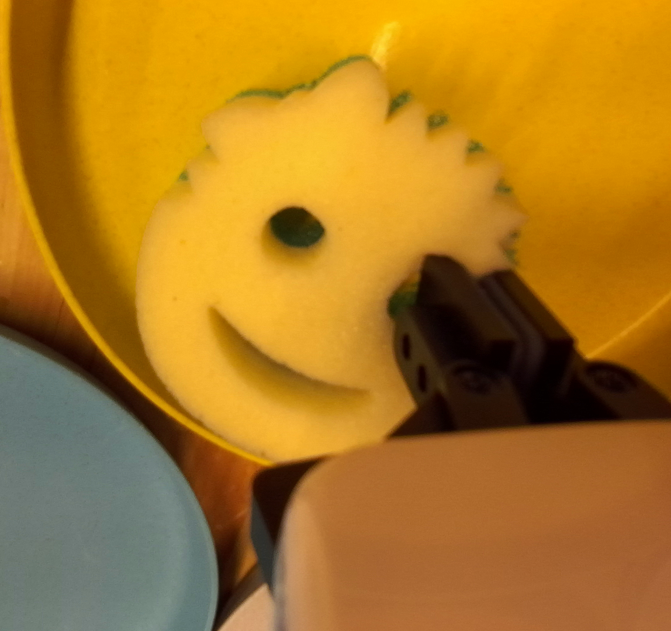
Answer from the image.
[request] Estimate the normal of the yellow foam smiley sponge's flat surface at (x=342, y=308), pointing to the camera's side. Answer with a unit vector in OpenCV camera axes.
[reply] (0.10, 0.35, -0.93)
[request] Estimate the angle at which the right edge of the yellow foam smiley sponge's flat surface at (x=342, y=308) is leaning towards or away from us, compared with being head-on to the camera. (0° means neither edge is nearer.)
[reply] Away by 7°.
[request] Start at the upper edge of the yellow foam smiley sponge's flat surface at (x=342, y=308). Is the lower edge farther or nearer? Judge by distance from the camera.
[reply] Farther.
